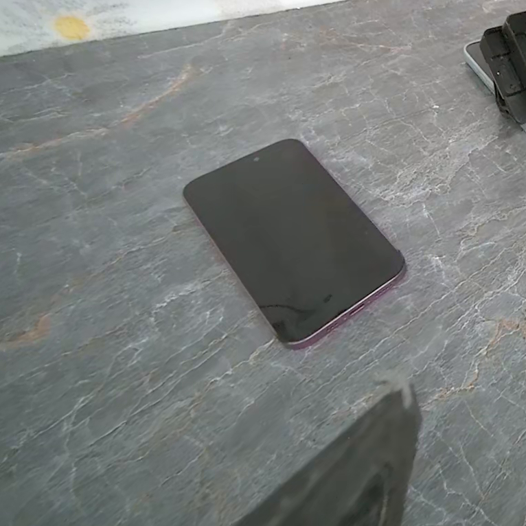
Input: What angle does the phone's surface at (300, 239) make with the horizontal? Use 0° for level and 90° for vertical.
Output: 2 deg
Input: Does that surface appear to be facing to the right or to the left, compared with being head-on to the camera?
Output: to the left
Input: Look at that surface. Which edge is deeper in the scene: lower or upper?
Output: the upper edge
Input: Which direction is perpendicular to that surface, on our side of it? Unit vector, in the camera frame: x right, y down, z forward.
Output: x=-0.34, y=-0.56, z=-0.76
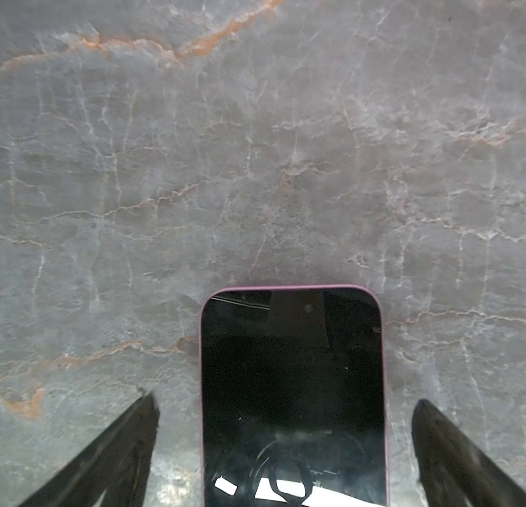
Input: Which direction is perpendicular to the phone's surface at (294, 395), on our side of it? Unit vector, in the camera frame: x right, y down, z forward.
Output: x=-0.09, y=0.00, z=-1.00
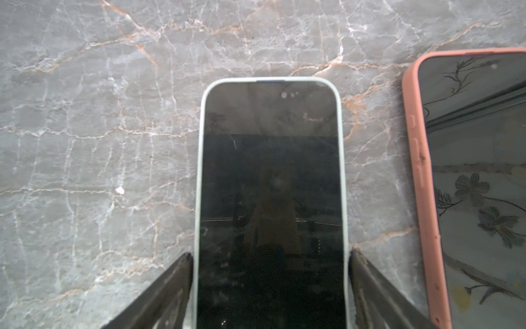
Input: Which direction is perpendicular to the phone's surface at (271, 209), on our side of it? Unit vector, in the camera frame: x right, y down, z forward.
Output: x=-0.05, y=-0.10, z=-0.99
